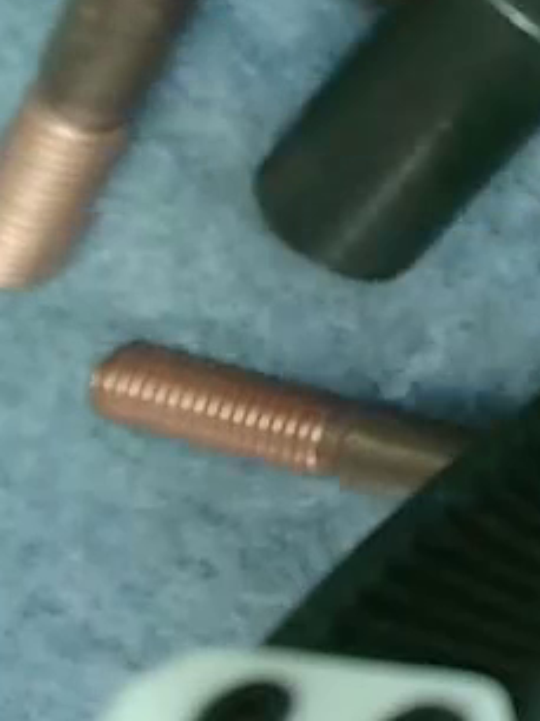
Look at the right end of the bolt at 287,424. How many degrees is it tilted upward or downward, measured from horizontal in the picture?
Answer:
Down by 15°.
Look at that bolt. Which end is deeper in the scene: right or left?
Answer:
Left.
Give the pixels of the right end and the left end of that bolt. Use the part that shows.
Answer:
463,469 and 92,372
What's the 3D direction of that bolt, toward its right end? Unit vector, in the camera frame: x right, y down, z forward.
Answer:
[0.88, 0.29, -0.37]
